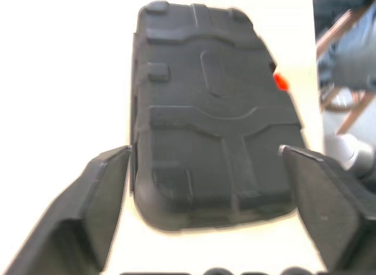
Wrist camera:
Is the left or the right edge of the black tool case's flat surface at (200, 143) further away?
Right.
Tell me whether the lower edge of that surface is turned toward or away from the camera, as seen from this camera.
Toward.
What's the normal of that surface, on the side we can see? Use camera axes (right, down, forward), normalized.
x=0.16, y=-0.52, z=-0.84
